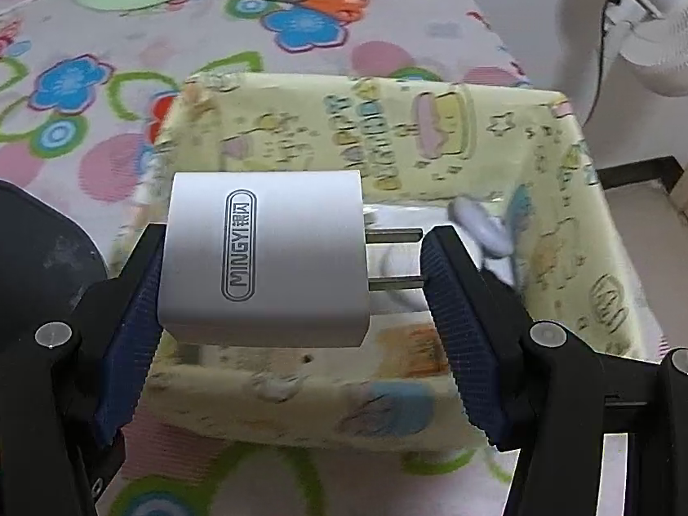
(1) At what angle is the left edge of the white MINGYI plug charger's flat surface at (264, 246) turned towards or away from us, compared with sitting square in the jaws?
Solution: 2 degrees away
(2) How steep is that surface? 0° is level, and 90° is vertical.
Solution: 11 degrees
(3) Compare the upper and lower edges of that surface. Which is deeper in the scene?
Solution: upper
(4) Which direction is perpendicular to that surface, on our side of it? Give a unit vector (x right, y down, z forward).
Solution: [0.05, -0.34, -0.94]
